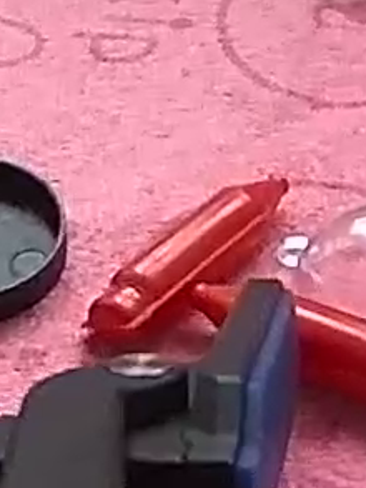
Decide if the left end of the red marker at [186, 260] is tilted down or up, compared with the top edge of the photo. Down
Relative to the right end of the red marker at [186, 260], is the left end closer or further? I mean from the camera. Closer
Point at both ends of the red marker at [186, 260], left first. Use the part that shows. [88, 340] and [284, 179]
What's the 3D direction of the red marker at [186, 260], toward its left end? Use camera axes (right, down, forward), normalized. x=-0.65, y=0.52, z=-0.56
